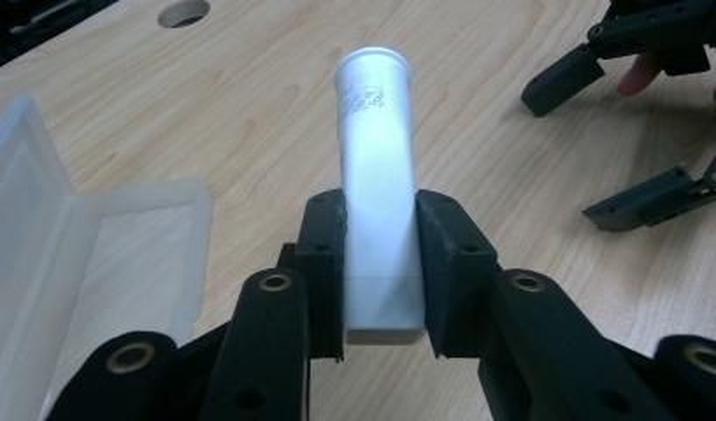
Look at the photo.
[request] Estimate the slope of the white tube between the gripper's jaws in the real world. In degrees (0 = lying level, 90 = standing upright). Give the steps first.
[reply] Ends: upper (378, 47); lower (388, 343)
Axis, lower to upper (right, down, forward): [0.00, -0.90, 0.44]
Up: [-0.08, -0.55, -0.83]
Result: 8 degrees
